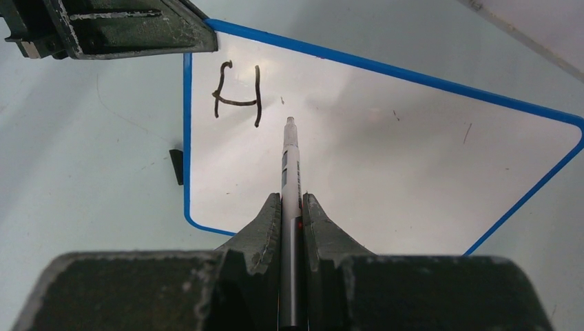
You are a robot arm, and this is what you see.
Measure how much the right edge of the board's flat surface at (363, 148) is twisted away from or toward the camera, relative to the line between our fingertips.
Toward the camera by 4°.
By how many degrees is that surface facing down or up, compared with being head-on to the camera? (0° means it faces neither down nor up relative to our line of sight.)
Down by 36°.
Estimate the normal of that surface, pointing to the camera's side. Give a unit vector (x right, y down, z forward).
[-0.08, 0.63, -0.77]
